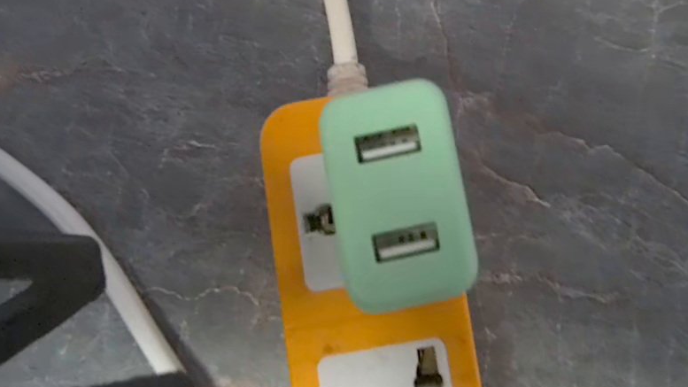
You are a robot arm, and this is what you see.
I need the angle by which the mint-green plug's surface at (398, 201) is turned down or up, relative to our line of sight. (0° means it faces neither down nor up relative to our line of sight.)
up by 4 degrees
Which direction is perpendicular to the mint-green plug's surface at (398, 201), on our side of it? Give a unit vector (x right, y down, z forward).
[-0.12, -0.08, -0.99]
